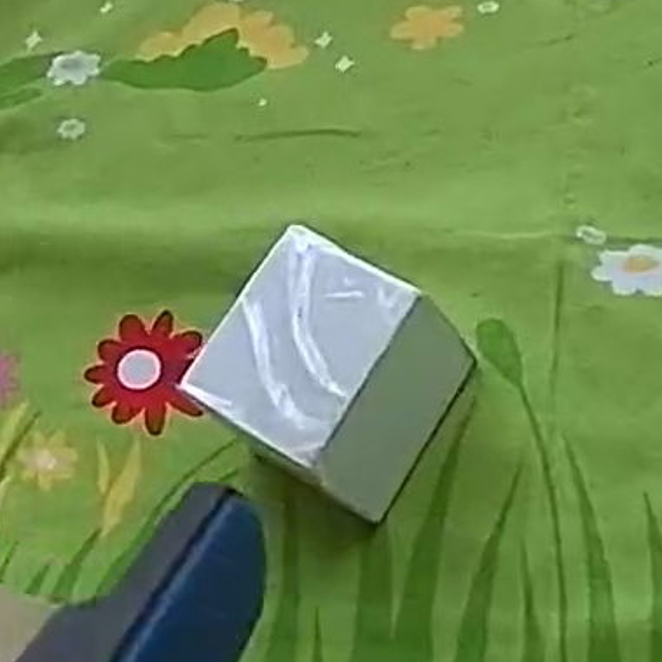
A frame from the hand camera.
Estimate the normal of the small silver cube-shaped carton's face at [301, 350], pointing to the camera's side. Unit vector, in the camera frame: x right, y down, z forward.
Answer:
x=-0.41, y=-0.44, z=-0.80
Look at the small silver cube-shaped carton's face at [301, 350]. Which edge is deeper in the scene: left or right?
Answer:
Left.
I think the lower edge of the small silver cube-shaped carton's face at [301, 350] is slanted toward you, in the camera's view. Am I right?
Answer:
Yep.
